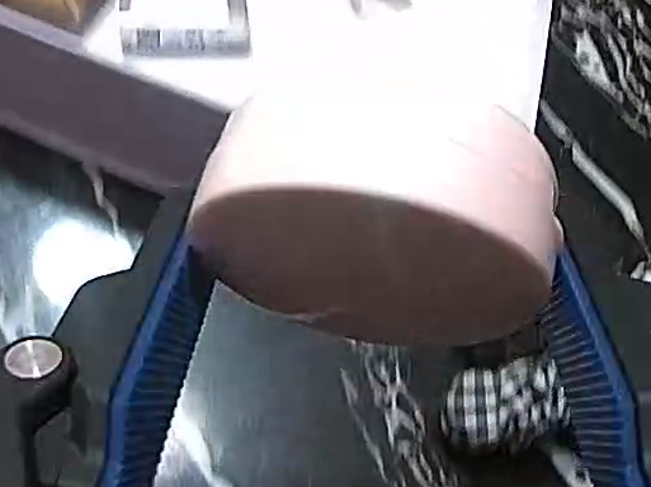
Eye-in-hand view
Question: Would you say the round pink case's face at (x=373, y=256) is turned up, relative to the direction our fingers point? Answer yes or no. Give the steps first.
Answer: Normal (right, down, forward): [-0.21, 0.87, -0.45]
Fingers: [0.04, -0.54, 0.84]
Result: No

